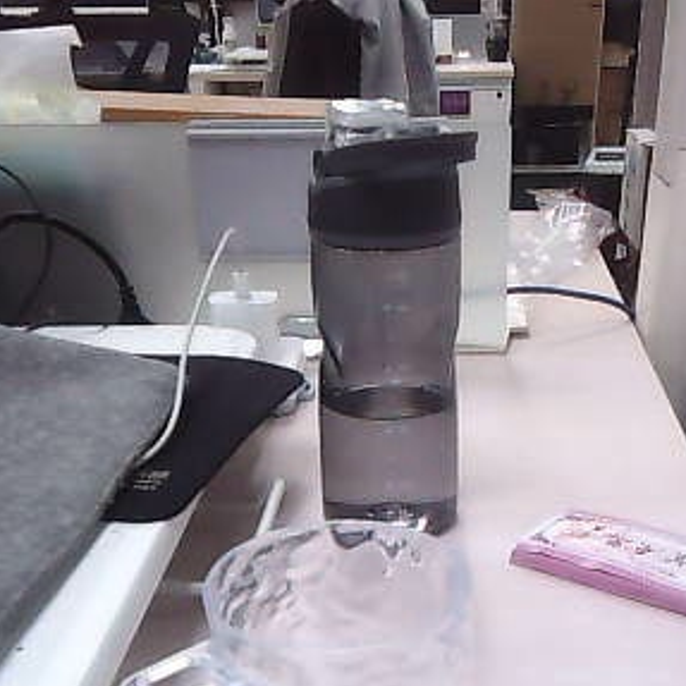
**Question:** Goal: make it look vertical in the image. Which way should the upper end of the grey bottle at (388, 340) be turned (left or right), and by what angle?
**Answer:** 0°

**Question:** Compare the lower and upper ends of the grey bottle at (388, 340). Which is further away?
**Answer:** Lower

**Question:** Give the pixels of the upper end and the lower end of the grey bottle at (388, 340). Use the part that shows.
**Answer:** (386, 135) and (389, 531)

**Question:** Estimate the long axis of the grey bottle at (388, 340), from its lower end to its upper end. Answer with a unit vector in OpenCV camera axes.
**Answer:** x=-0.02, y=-0.96, z=-0.29

